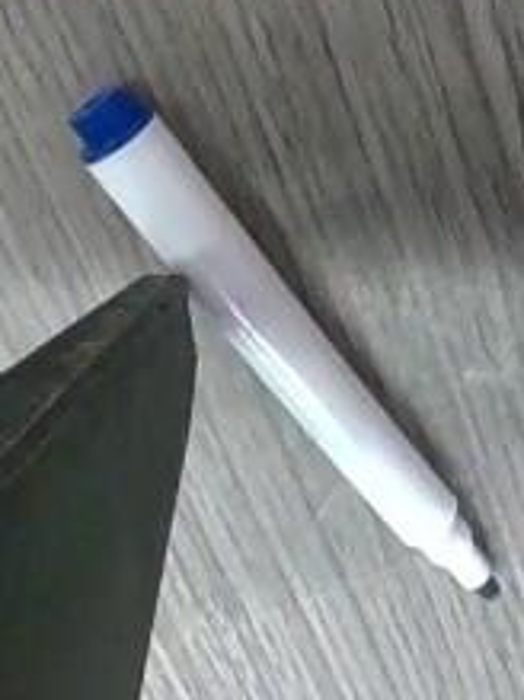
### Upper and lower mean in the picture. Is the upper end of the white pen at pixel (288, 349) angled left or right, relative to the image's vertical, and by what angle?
39 degrees left

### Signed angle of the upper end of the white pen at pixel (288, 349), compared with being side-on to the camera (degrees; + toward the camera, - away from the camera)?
22

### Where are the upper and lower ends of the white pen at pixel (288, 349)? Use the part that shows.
(87, 102) and (493, 598)

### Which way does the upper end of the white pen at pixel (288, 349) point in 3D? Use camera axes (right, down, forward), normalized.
(-0.60, -0.72, -0.34)

